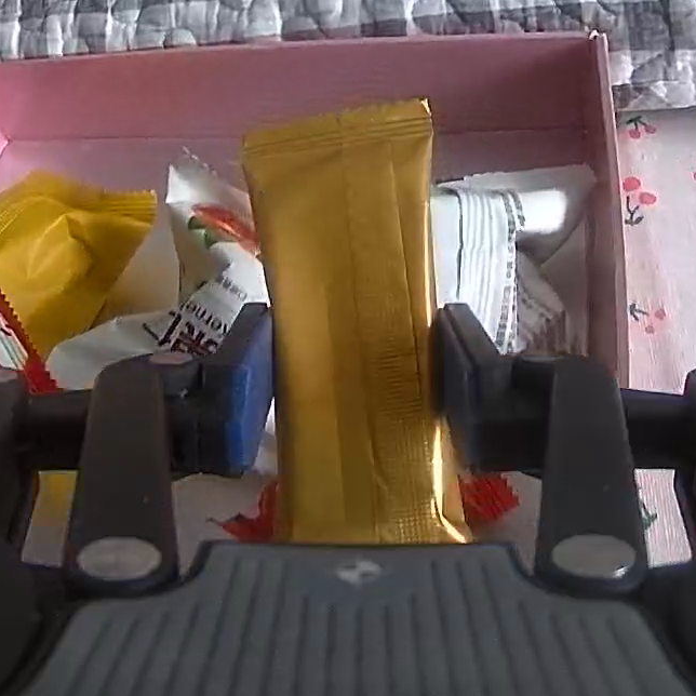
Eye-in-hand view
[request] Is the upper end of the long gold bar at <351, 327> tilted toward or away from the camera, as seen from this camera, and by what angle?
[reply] 9° away
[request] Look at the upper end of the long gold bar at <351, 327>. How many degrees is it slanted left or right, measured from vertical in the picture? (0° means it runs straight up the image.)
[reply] 3° left
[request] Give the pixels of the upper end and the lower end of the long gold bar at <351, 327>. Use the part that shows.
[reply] <341, 102> and <363, 550>
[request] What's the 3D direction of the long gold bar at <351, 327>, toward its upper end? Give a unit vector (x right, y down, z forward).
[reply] x=-0.05, y=-0.99, z=0.12
